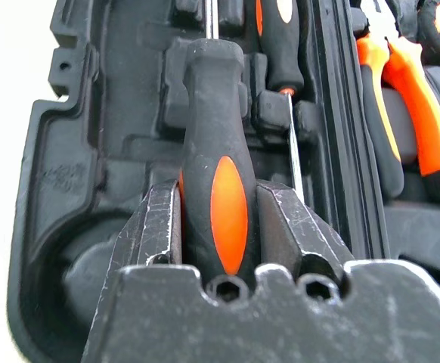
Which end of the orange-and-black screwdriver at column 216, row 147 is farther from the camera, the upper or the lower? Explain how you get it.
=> Ends: upper column 208, row 0; lower column 223, row 282
Axis, lower to upper (right, down, forward): (-0.05, -0.94, 0.34)
Result: The upper end
